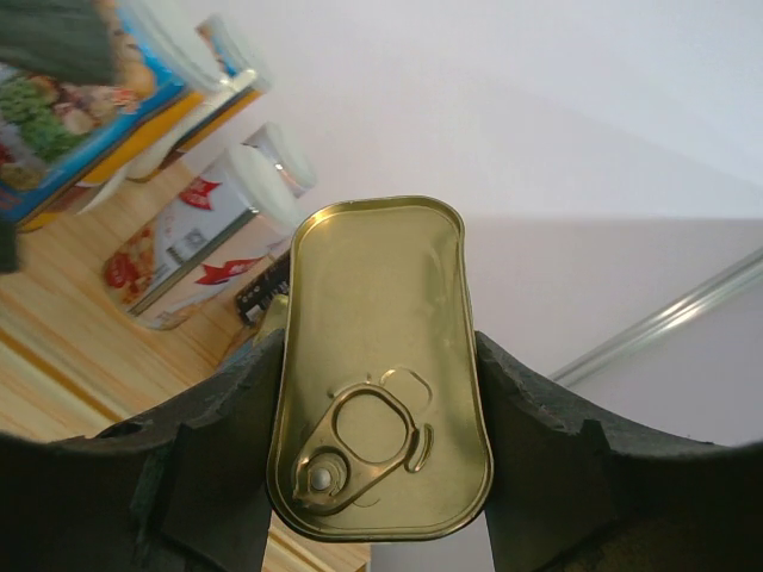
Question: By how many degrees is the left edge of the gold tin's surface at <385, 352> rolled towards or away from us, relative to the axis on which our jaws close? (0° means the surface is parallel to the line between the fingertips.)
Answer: 7 degrees away.

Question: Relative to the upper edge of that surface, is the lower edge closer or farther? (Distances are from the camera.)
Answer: Closer.

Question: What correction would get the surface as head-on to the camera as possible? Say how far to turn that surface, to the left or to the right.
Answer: Turn it 7 degrees right.

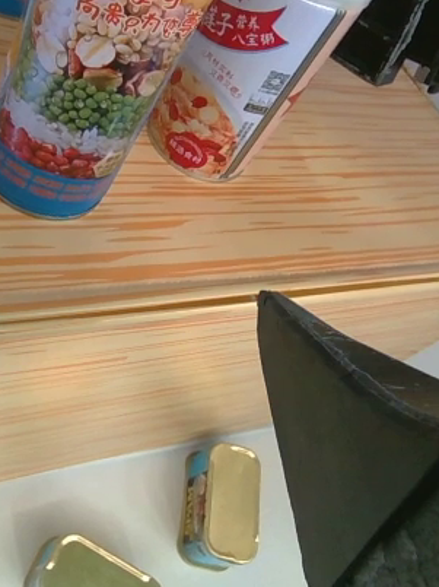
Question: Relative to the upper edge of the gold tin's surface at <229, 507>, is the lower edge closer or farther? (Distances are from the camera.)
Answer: Closer.

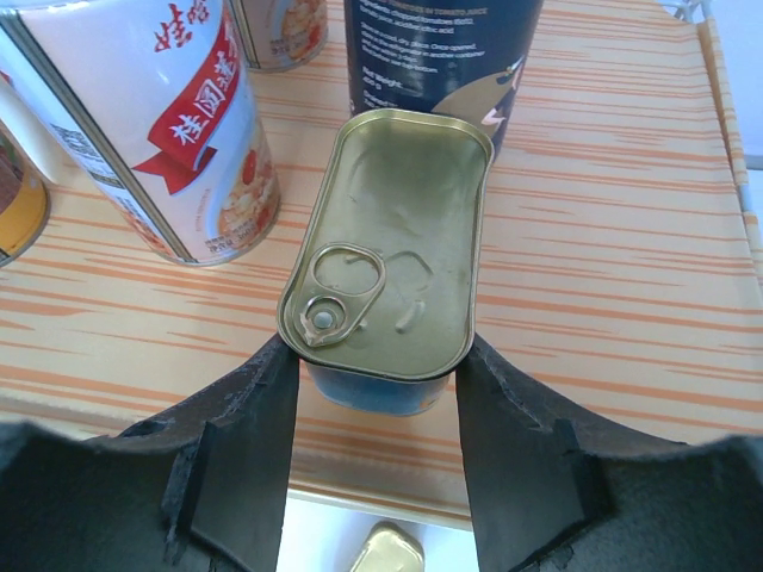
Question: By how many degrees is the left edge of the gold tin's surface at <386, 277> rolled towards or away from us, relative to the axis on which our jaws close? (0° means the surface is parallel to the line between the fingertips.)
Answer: 0 degrees.

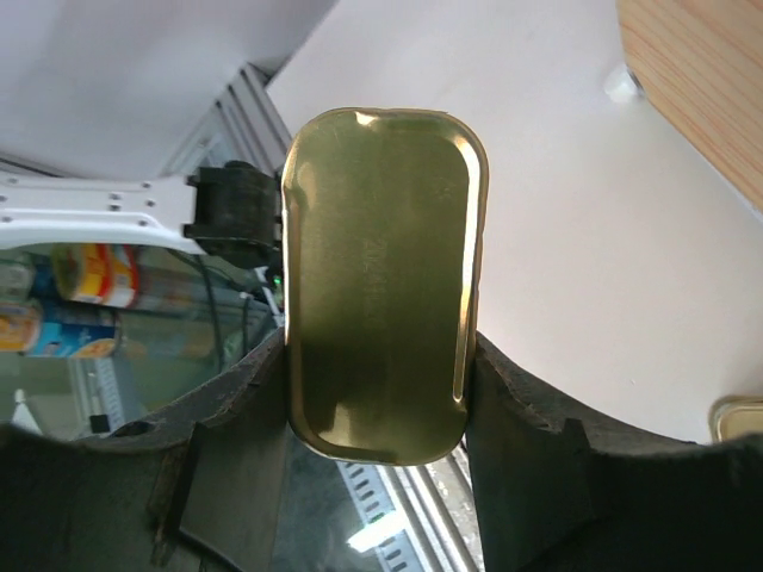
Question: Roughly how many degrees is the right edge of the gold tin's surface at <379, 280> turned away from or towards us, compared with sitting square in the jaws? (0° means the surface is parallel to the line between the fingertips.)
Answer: 5 degrees towards.

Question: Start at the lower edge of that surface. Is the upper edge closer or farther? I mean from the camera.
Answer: Closer.

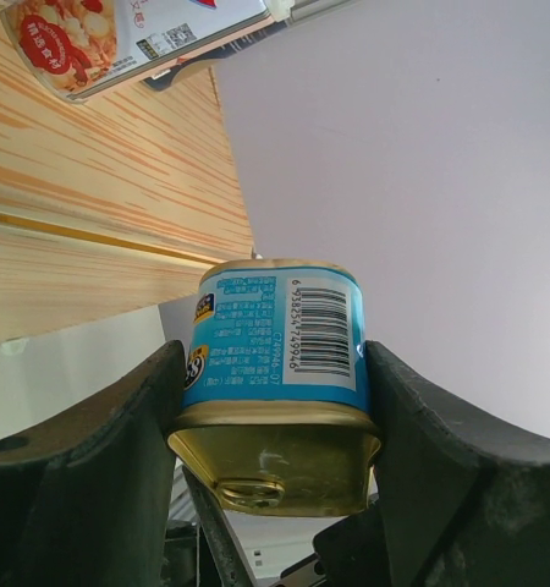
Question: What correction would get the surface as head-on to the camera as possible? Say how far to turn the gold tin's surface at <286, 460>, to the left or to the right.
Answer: Turn it 6 degrees right.

